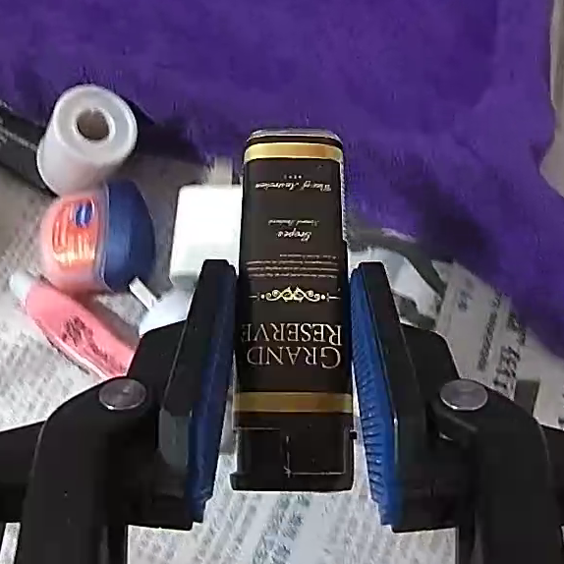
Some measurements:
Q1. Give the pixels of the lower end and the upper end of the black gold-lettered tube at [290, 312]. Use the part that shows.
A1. [291, 491] and [289, 131]

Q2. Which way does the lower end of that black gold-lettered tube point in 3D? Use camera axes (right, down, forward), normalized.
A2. [0.00, 0.95, -0.32]

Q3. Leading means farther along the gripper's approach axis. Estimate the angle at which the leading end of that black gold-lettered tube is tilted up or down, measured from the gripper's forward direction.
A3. up by 42°

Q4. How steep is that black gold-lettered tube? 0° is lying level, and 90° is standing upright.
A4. 2°

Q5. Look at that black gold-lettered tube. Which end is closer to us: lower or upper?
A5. lower

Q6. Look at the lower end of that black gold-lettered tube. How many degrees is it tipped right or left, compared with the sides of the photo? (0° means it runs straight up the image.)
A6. 0°

